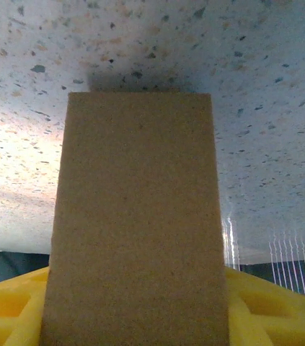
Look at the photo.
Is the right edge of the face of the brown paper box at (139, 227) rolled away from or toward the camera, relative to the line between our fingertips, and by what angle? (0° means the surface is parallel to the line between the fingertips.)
away from the camera by 1°
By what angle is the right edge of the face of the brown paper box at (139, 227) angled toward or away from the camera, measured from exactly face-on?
away from the camera by 3°
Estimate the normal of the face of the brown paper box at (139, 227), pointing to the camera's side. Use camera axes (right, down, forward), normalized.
x=0.09, y=-0.24, z=-0.97
